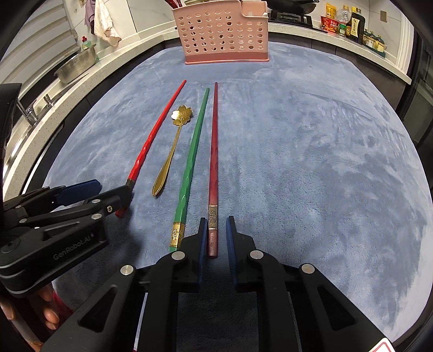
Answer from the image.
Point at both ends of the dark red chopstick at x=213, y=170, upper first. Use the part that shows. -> x=216, y=82 and x=212, y=258
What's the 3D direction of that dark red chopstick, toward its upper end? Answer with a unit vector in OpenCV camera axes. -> x=0.01, y=-0.84, z=0.54
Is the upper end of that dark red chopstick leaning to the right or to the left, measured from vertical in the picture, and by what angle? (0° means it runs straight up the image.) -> 1 deg right
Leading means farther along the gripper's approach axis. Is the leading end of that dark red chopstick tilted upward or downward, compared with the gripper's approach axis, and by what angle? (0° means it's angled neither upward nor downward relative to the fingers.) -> 45 deg up
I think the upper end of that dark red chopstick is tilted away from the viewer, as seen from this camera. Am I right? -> yes
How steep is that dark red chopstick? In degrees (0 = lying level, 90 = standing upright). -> 1 deg
